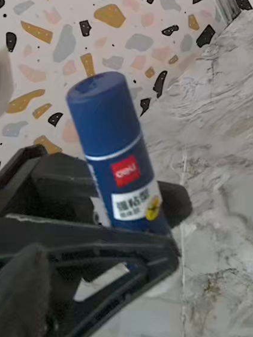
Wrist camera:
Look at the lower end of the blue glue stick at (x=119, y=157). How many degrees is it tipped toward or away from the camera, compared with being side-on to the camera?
28 deg away from the camera
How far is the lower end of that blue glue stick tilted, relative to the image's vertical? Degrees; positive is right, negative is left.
18
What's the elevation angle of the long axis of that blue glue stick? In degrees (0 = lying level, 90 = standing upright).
73 deg
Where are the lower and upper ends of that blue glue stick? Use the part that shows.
(x=146, y=245) and (x=93, y=75)
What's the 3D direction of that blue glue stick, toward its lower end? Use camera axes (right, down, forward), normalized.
[0.31, 0.83, 0.47]
